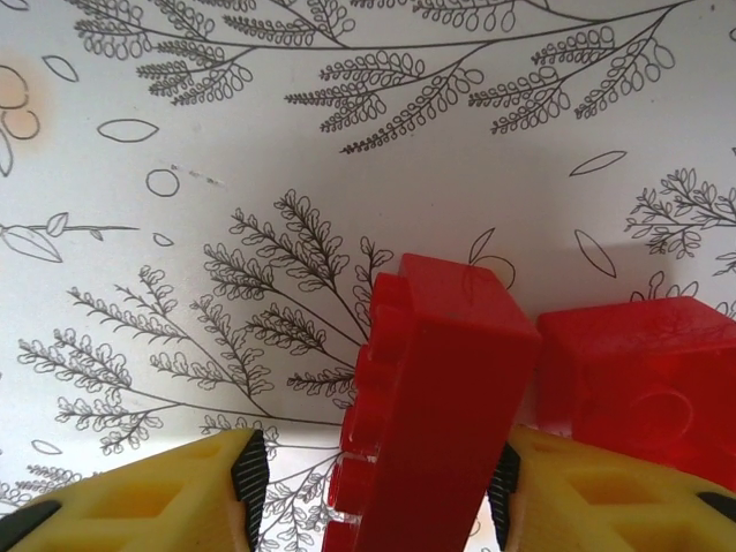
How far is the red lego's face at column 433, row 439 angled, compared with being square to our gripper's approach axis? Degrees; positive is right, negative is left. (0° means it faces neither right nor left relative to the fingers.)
-3
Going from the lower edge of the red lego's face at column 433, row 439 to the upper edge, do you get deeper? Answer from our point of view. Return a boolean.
False
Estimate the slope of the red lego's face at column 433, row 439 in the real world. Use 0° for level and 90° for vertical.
3°
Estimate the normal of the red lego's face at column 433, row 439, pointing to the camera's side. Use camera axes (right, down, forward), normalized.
x=-0.05, y=0.35, z=-0.94
